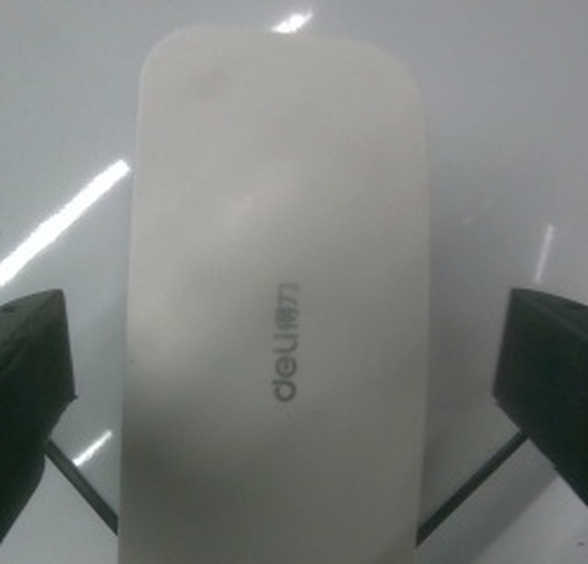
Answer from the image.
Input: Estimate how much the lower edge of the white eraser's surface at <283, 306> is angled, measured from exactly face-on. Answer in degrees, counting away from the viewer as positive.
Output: -3
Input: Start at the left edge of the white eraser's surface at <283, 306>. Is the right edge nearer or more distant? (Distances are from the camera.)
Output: More distant.
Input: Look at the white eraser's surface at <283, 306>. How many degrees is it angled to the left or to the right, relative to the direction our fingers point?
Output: To the right by 3°.
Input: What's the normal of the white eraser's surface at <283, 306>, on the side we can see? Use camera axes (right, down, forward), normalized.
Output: x=0.17, y=-0.10, z=-0.98
